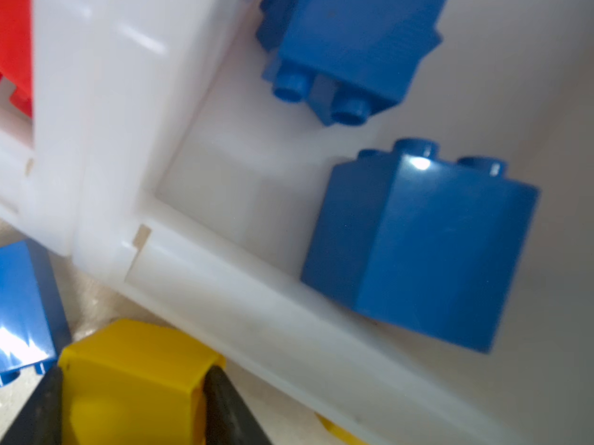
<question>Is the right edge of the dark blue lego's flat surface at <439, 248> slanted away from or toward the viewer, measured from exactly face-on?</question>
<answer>Away.</answer>
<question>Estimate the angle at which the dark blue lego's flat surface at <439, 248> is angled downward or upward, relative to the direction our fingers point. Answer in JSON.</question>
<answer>{"direction": "up", "degrees": 27}</answer>
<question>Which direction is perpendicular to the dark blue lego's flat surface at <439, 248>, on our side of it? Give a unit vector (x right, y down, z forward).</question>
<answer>[0.35, 0.04, -0.93]</answer>
